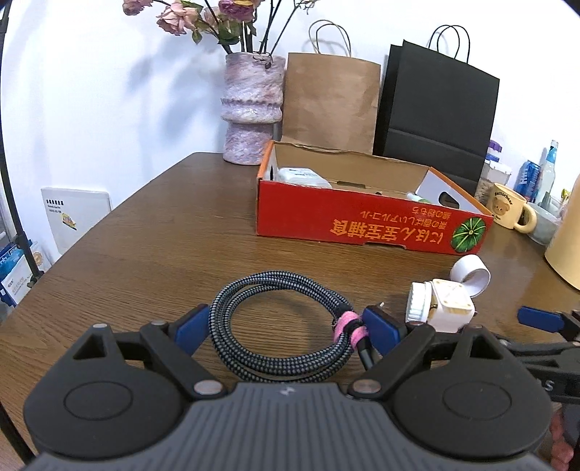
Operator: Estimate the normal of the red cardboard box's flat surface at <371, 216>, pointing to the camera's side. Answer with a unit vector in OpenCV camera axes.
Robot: (0.00, 0.57, -0.82)
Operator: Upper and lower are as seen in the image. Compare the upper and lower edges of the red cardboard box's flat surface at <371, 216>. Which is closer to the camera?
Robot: the upper edge
